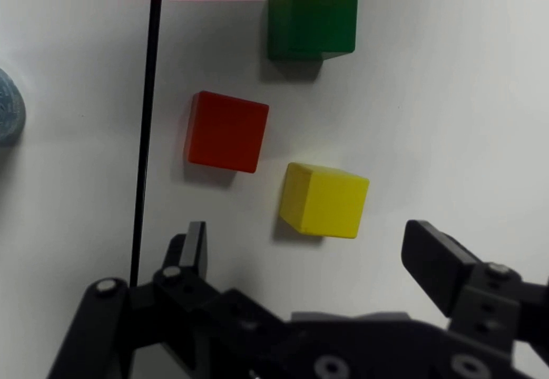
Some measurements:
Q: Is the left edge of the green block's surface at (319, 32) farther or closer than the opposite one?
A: closer
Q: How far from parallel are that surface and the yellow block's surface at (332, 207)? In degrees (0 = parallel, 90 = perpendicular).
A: 2 degrees
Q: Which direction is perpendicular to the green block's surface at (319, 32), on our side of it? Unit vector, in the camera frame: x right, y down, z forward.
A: (0.29, 0.25, -0.92)
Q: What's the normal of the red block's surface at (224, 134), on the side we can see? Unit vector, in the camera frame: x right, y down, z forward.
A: (0.30, 0.24, -0.93)
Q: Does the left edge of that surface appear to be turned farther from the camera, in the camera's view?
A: no
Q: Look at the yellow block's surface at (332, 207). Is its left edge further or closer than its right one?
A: closer
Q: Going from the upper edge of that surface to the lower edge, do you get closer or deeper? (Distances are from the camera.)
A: deeper
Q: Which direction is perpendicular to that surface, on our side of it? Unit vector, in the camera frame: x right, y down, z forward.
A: (0.28, 0.22, -0.93)
